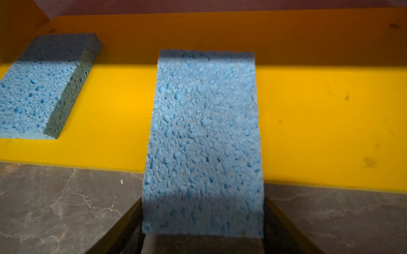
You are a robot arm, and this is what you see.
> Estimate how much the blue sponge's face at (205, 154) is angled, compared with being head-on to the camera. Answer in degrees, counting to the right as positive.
1
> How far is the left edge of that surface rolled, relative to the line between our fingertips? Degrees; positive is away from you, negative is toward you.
2
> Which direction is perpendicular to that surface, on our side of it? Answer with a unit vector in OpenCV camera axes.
[0.00, -0.29, -0.96]
